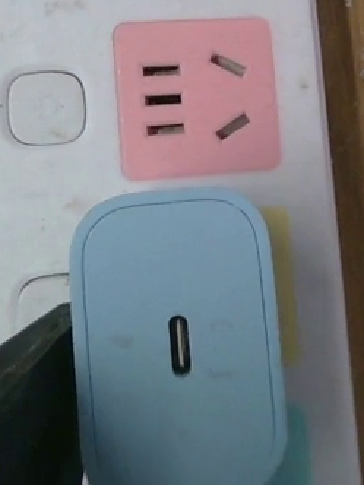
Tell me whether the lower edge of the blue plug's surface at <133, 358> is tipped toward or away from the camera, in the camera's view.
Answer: Away.
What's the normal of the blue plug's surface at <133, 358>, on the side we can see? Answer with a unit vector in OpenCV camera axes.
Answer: (0.01, 0.08, -1.00)
